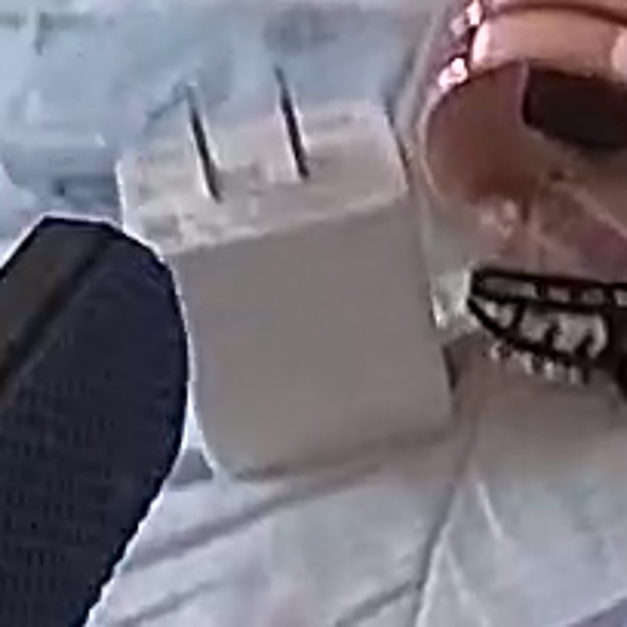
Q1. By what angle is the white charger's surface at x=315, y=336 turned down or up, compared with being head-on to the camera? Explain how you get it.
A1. Normal (right, down, forward): x=0.18, y=0.68, z=-0.71
Result: down by 44°

